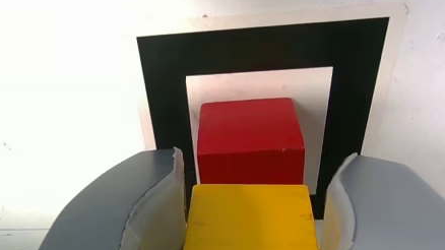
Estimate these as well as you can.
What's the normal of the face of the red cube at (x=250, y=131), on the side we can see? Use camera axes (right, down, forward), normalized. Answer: (-0.09, -0.84, -0.54)
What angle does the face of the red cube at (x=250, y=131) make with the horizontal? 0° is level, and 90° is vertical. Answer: 88°
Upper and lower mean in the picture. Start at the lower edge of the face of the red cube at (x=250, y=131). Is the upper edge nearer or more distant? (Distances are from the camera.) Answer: more distant
